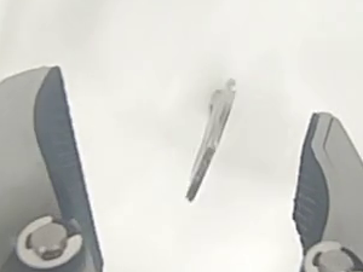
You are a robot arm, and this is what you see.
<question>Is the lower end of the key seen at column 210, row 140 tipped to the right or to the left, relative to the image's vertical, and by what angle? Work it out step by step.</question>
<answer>Ends: lower column 189, row 202; upper column 230, row 78
Result: to the left by 18°</answer>
